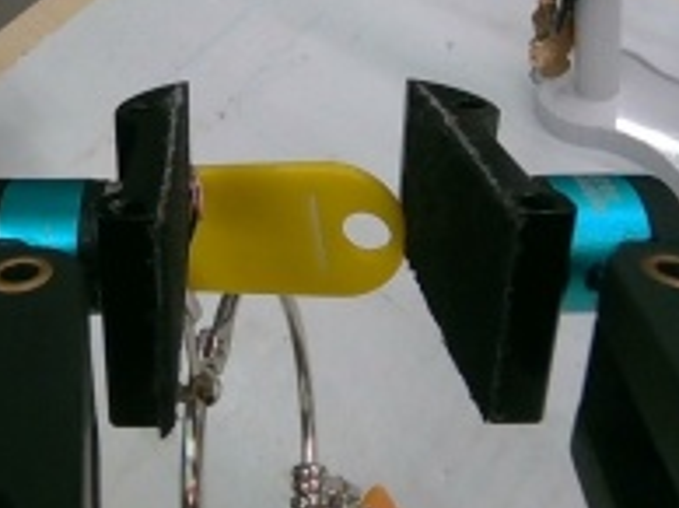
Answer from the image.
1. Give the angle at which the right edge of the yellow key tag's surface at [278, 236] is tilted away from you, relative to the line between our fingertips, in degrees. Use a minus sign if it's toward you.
-8
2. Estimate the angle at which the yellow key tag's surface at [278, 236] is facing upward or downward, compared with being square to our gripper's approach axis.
4 deg up
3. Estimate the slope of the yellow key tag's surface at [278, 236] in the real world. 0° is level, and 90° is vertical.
57 deg
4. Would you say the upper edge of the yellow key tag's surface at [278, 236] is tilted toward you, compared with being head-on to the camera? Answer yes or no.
yes
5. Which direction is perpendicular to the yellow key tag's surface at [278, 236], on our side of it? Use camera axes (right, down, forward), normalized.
x=0.01, y=0.40, z=-0.92
